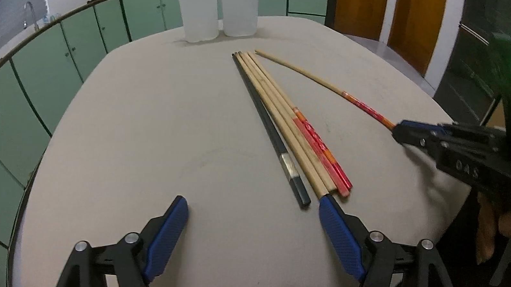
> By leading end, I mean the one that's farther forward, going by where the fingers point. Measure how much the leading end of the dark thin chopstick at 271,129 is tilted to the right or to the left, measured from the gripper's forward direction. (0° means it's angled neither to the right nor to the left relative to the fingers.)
17 degrees left.
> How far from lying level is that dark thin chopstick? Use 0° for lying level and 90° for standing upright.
1 degree.
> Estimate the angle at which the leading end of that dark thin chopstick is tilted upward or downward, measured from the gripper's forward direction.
31 degrees up.
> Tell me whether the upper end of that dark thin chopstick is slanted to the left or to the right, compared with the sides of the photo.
Left.
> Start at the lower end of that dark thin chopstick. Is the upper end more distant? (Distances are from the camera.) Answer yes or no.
Yes.
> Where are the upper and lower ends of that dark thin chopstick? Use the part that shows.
232,54 and 307,206
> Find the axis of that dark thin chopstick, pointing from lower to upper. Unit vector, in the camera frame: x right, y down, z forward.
[-0.27, -0.71, 0.66]
